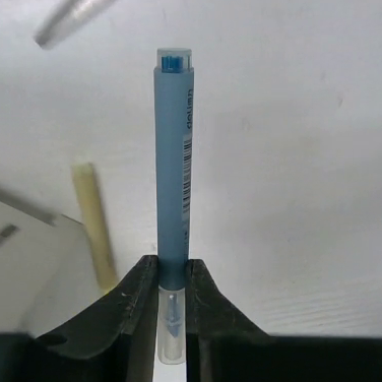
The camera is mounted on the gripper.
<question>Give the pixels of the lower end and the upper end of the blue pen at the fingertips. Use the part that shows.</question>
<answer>(172, 363) and (173, 49)</answer>
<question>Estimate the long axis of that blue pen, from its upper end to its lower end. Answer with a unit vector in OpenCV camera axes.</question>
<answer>x=-0.02, y=0.91, z=0.41</answer>
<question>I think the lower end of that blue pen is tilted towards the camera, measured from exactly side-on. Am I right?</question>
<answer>No</answer>
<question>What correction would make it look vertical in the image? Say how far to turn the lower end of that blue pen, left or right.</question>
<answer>0 degrees</answer>
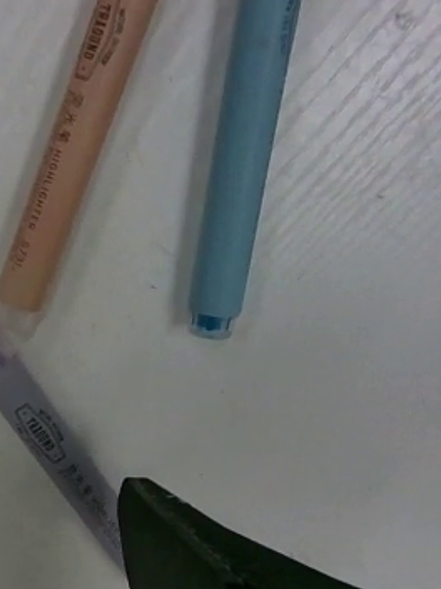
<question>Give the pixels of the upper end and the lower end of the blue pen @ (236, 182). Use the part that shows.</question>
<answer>(267, 0) and (209, 338)</answer>
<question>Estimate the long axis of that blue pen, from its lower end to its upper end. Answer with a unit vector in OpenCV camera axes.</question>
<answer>x=0.14, y=-0.97, z=-0.21</answer>
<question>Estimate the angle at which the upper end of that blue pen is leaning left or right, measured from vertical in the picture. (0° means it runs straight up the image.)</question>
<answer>10 degrees right</answer>
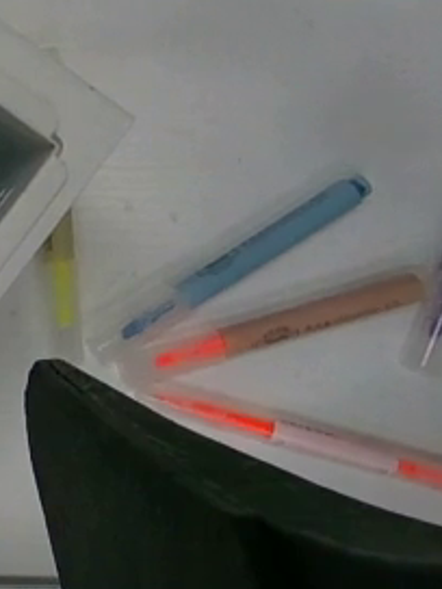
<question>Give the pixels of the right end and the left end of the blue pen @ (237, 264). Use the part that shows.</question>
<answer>(366, 181) and (121, 337)</answer>
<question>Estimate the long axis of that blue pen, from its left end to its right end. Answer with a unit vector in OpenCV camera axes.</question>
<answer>x=0.80, y=-0.56, z=0.20</answer>
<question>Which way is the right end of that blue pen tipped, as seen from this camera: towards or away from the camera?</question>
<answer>Away from the camera</answer>
